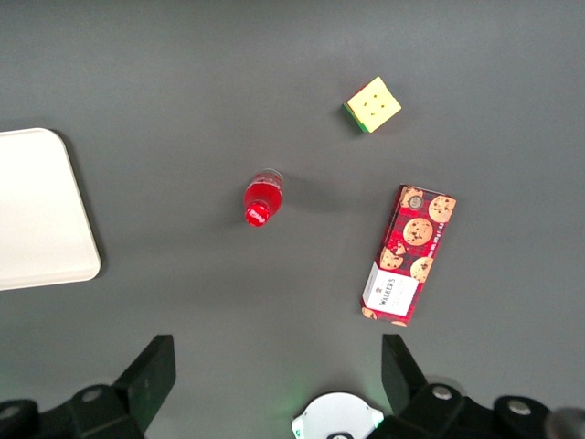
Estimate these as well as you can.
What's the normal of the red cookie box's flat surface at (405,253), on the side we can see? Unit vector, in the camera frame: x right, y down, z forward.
[-0.02, 0.28, -0.96]

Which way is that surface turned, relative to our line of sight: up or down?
Down

